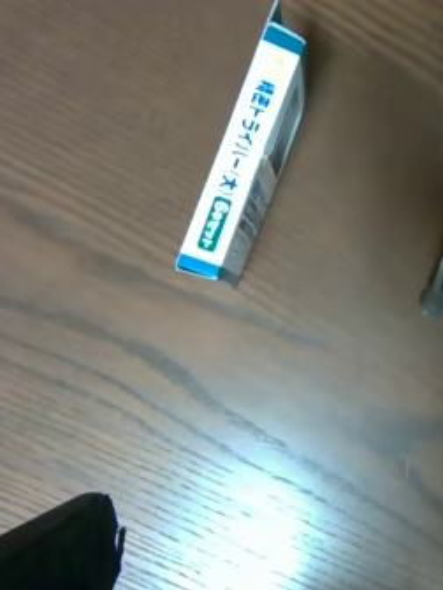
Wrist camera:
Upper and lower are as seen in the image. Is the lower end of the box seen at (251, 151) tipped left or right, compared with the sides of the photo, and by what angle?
19 degrees left

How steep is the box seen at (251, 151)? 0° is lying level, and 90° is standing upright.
2 degrees

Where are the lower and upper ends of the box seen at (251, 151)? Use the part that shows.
(208, 279) and (297, 14)

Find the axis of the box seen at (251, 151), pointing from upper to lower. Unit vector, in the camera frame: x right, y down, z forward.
[-0.30, 0.95, 0.04]

